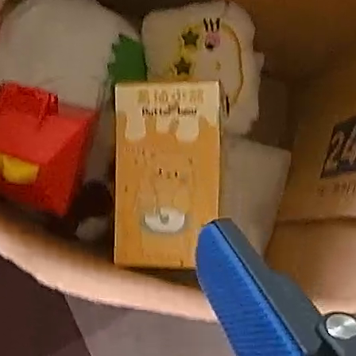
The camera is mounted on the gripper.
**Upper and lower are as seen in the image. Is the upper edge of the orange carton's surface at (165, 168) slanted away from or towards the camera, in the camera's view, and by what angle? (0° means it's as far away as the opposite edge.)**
towards the camera by 7°

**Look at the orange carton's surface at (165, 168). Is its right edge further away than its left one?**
no

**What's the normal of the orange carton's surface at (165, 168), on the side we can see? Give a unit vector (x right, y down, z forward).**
x=-0.13, y=0.13, z=-0.98

